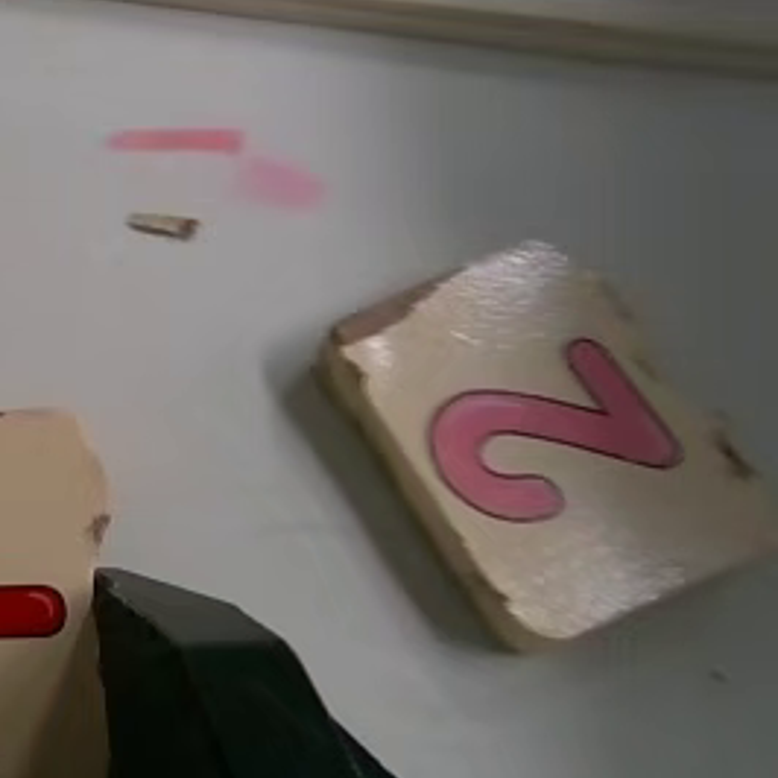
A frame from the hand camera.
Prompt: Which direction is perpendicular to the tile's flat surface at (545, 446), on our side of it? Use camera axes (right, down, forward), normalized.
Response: x=0.39, y=-0.47, z=-0.79

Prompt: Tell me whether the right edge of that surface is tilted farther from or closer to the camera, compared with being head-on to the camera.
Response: Farther.

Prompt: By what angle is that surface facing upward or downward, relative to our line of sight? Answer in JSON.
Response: {"direction": "up", "degrees": 29}

